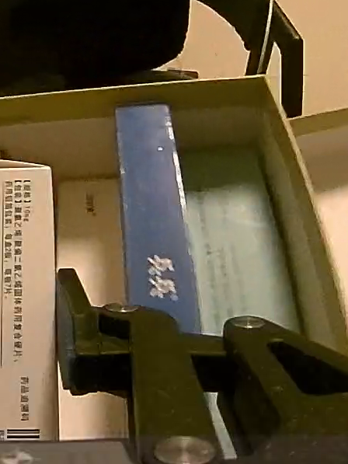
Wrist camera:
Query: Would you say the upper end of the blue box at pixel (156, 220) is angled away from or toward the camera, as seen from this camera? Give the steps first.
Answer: Ends: upper (141, 103); lower (168, 337)
Axis, lower to upper (right, down, forward): (-0.11, -0.79, 0.61)
Result: away from the camera
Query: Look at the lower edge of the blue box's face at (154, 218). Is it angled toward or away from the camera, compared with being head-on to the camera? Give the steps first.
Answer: Normal (right, down, forward): (-0.07, -0.60, -0.79)
Result: toward the camera
